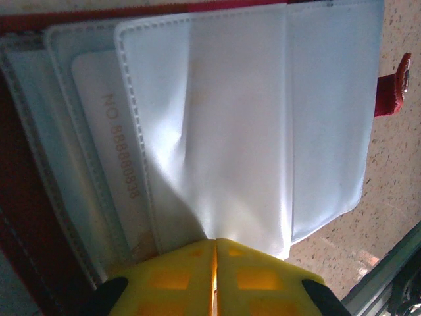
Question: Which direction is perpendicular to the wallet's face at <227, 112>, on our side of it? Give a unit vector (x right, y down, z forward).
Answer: x=0.58, y=0.24, z=-0.78

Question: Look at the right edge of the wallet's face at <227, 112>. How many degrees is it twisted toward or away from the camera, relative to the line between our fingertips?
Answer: 37 deg away.

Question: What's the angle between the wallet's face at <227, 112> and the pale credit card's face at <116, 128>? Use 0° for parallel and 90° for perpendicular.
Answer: 10 deg.

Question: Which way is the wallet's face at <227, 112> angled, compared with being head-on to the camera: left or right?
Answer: Right.

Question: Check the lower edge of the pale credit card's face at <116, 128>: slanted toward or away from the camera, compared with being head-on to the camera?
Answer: Away.

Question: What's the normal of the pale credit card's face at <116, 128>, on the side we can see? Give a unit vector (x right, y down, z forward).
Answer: x=0.43, y=0.29, z=-0.85

